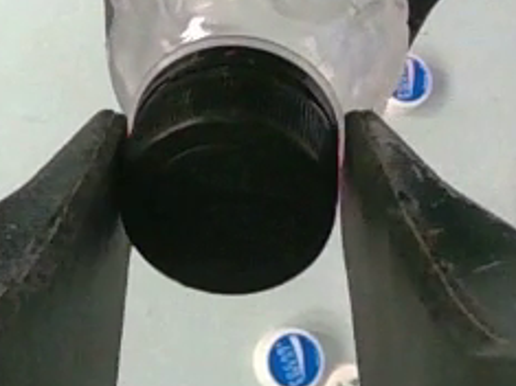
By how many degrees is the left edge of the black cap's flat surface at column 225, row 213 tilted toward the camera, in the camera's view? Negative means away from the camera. -3
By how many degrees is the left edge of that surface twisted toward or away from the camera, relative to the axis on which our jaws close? away from the camera by 1°
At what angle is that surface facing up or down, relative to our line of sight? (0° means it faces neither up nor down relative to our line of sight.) down by 34°
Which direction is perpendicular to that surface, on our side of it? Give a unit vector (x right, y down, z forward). x=-0.01, y=0.54, z=-0.84
